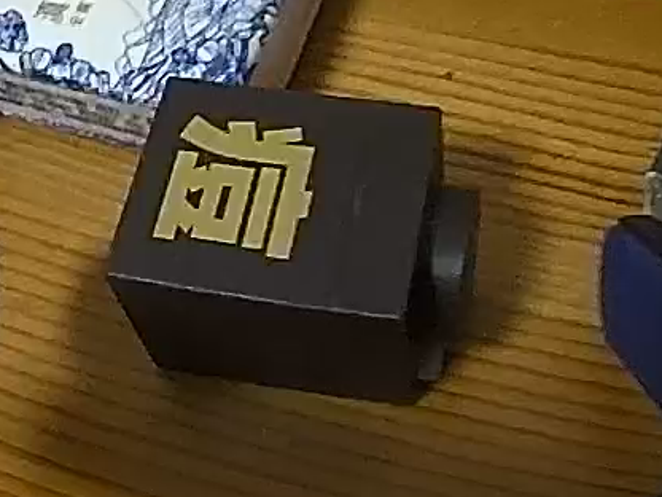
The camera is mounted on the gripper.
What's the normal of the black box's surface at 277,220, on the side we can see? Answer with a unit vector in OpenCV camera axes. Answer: (-0.07, -0.43, -0.90)
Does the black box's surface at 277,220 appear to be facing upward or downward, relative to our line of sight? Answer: up
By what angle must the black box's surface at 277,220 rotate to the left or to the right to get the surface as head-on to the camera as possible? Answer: turn it 7° right
